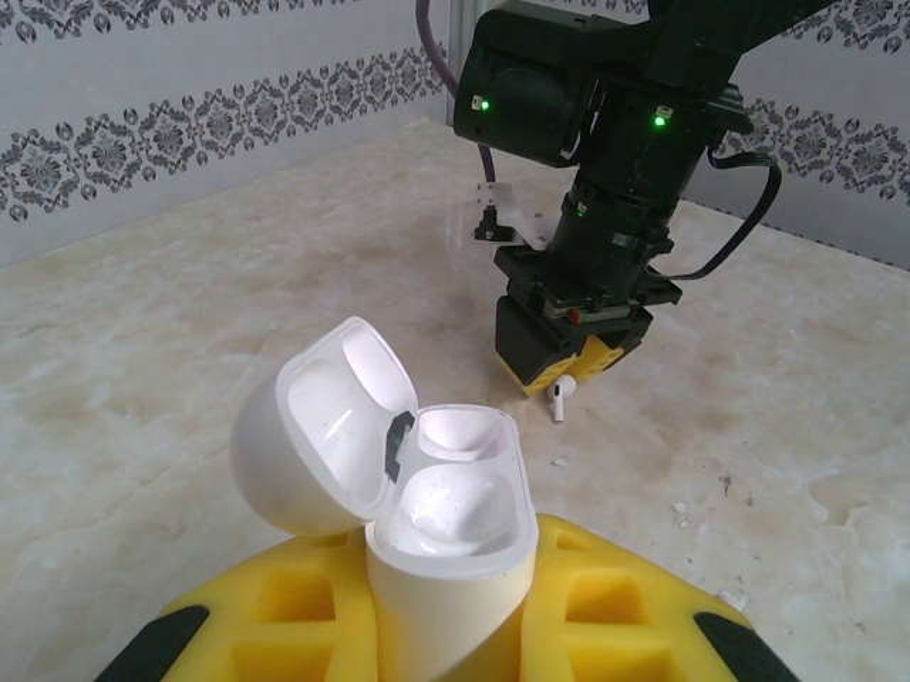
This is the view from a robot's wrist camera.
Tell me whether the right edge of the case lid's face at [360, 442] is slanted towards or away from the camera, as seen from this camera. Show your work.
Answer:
Normal (right, down, forward): (0.83, -0.54, -0.14)
Result: Away from the camera
